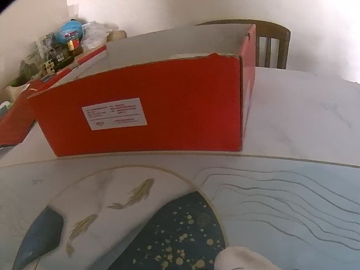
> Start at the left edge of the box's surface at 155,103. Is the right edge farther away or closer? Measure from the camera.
closer
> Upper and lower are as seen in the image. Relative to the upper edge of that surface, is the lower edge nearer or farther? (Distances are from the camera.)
farther
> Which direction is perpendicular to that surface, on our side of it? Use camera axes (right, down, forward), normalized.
x=-0.27, y=0.62, z=-0.73
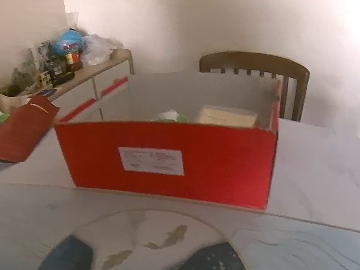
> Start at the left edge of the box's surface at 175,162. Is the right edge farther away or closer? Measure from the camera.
closer
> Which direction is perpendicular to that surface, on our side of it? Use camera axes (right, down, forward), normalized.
x=-0.32, y=0.50, z=-0.80
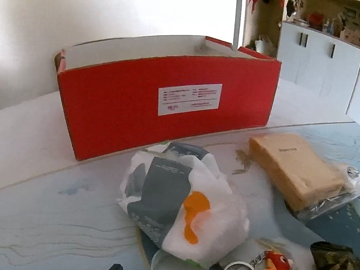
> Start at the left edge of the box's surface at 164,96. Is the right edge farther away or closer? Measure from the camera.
farther away
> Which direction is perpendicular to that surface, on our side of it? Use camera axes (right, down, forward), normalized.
x=0.40, y=0.53, z=-0.75
